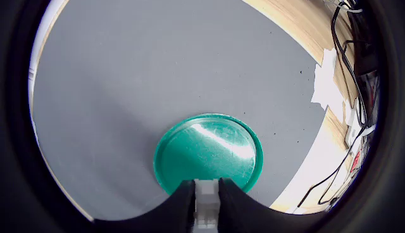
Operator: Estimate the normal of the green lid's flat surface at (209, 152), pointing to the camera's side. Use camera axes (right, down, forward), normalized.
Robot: [0.10, 0.04, -0.99]
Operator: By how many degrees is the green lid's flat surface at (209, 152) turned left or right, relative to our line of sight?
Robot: 8 degrees right.
